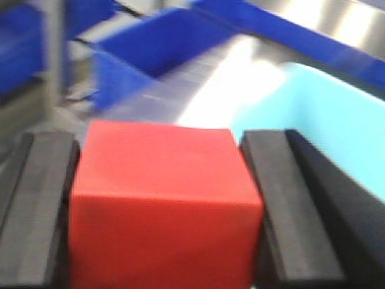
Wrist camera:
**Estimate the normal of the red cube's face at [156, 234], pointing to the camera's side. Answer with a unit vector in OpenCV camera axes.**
x=0.07, y=0.46, z=-0.88

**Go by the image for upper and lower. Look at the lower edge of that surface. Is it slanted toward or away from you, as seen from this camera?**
away from me

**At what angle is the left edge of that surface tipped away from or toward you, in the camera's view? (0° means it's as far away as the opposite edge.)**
0°

